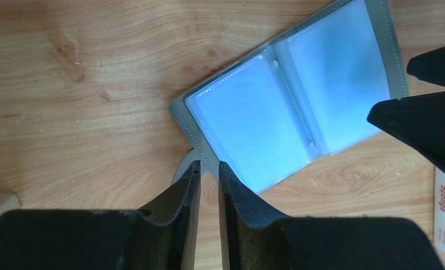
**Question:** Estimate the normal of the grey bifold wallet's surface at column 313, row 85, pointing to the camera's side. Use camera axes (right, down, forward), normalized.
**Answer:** [0.15, 0.35, -0.92]

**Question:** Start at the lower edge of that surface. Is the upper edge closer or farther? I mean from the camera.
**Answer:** closer

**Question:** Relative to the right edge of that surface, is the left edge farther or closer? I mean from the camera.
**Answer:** closer

